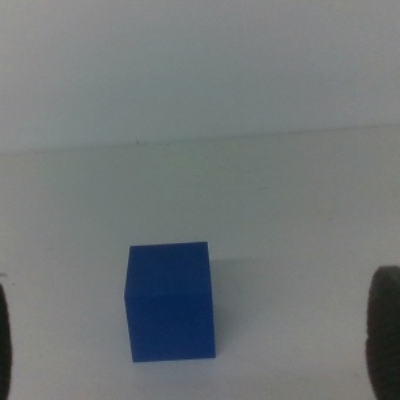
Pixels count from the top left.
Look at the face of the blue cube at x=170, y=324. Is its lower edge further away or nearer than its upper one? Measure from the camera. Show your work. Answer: Normal (right, down, forward): [0.06, 0.50, -0.87]
Result: Further away
